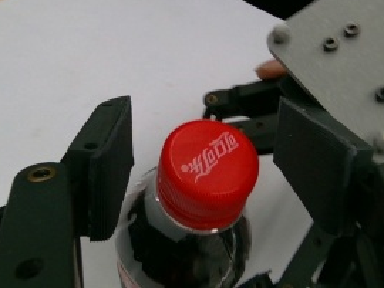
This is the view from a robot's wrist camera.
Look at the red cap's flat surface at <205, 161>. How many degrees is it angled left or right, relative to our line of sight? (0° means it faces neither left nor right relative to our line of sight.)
right by 10 deg
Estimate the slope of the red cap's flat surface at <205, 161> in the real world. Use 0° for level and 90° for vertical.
3 deg
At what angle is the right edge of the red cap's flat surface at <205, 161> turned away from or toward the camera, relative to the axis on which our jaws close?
away from the camera by 6 deg
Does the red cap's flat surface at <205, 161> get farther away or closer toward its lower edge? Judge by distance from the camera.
closer
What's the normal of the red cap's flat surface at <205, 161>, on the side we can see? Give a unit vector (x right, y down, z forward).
(0.12, -0.52, -0.84)
